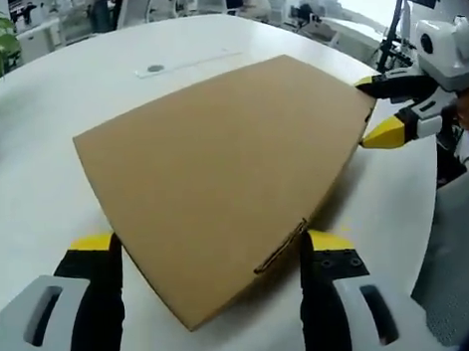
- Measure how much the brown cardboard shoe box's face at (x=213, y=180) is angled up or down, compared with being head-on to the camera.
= 34 deg up.
